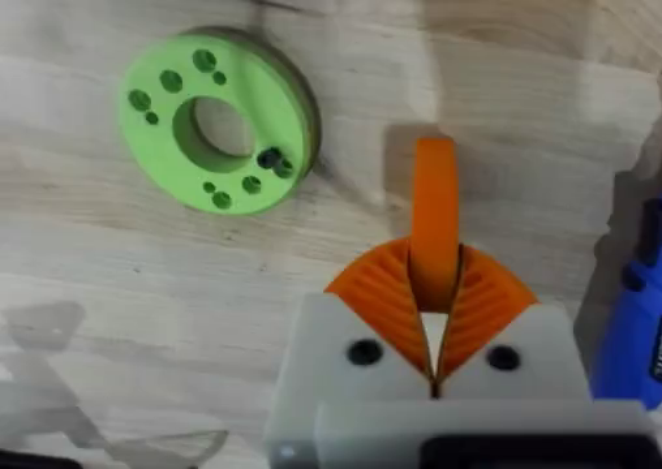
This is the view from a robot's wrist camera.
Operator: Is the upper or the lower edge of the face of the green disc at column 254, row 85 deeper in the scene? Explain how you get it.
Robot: Normal (right, down, forward): (-0.18, 0.52, -0.83)
Result: The lower edge
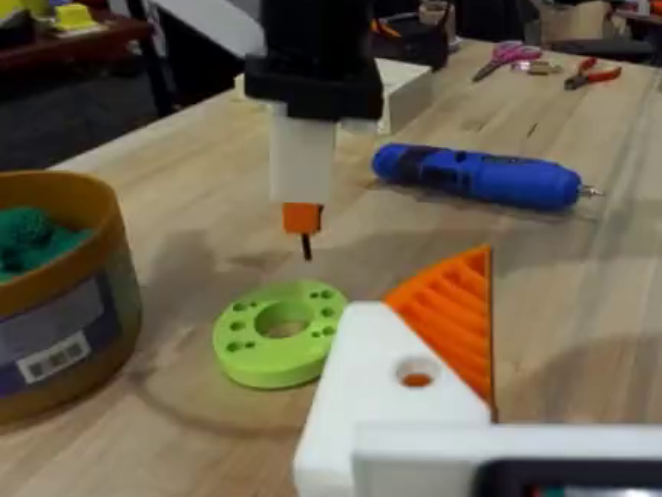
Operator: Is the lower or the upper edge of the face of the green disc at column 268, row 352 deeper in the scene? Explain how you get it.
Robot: Normal (right, down, forward): (-0.12, -0.81, -0.58)
Result: The upper edge
